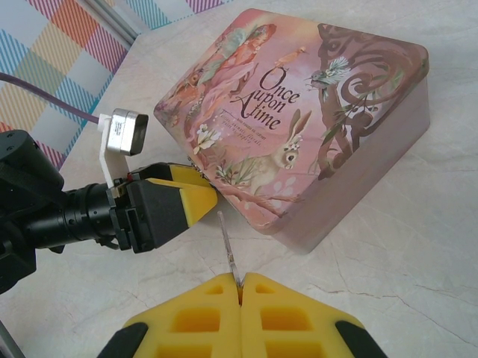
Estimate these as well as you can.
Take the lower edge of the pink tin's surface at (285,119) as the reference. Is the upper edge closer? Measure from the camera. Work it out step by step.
Normal (right, down, forward): x=-0.52, y=-0.43, z=-0.74
Result: No.
